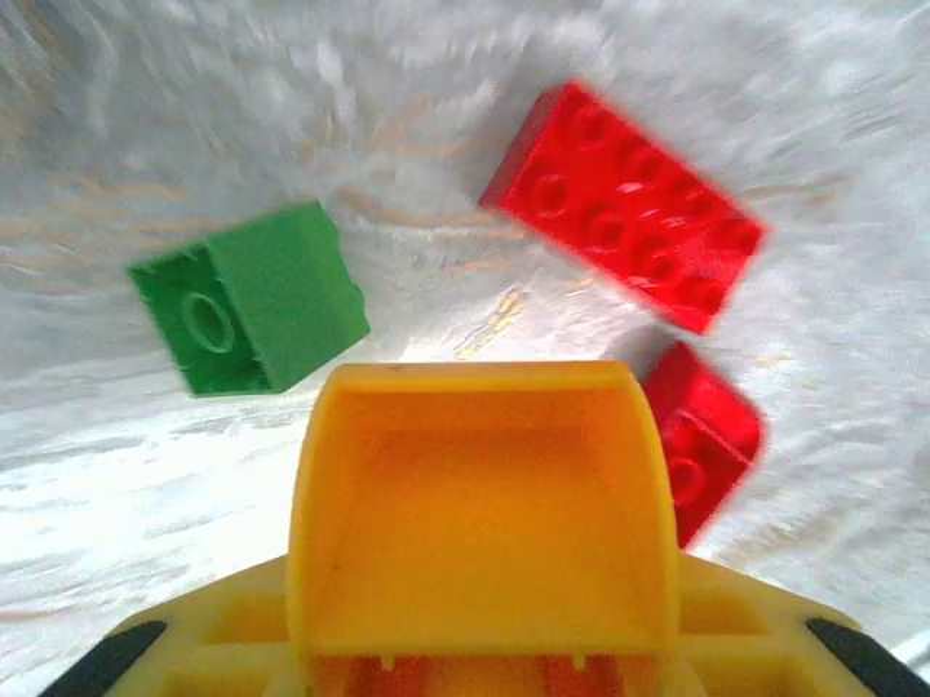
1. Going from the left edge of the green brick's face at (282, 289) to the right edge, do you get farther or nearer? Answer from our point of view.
Farther
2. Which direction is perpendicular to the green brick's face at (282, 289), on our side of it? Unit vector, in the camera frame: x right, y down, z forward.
x=0.78, y=-0.16, z=-0.60
